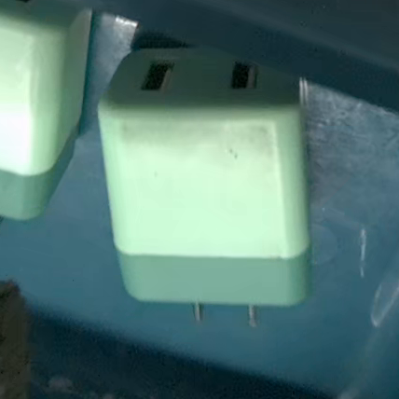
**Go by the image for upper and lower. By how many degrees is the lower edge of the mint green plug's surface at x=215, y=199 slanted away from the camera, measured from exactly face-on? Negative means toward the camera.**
37

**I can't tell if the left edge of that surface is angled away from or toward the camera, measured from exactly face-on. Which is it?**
away from the camera

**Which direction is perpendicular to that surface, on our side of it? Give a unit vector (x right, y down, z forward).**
(-0.17, 0.59, -0.79)

